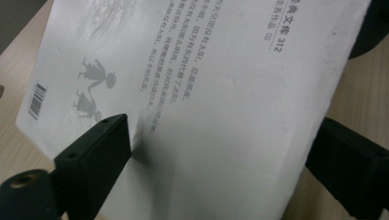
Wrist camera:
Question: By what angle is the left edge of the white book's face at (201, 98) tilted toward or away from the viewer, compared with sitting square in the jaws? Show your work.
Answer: Normal (right, down, forward): [-0.50, -0.11, -0.86]
Line between the fingertips: [1.00, 0.00, 0.00]
Result: Away by 30 deg

